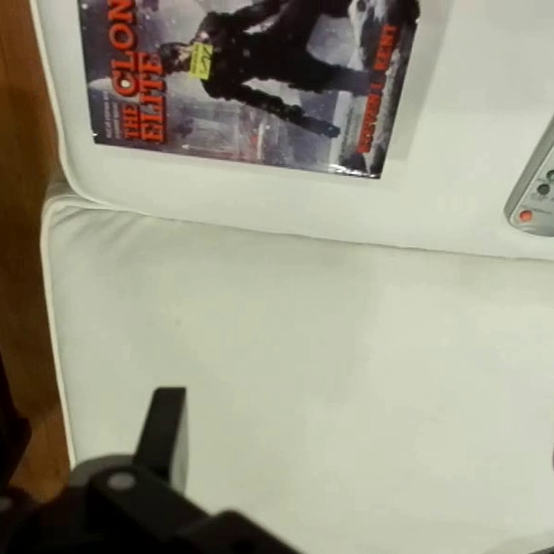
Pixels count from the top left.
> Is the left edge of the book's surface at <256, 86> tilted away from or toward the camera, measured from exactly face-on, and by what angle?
5° away from the camera
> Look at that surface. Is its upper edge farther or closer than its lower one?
closer
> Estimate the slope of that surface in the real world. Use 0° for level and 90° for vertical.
3°
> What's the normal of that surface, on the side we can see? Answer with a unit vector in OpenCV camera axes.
x=-0.06, y=0.64, z=-0.77
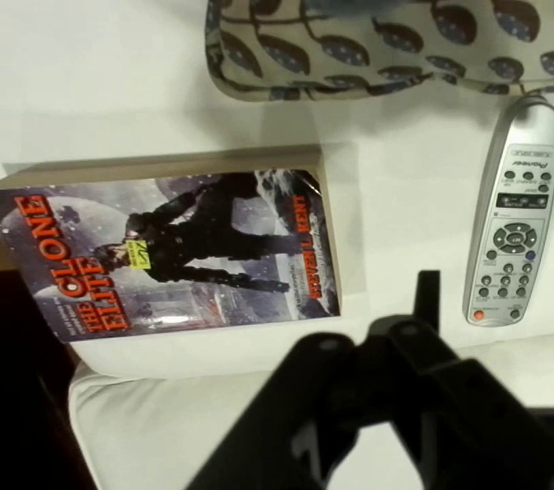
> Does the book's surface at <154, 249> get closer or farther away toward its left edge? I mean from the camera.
farther away
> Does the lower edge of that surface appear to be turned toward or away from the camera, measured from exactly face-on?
away from the camera
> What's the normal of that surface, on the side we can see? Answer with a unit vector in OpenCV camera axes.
x=-0.13, y=0.47, z=-0.87
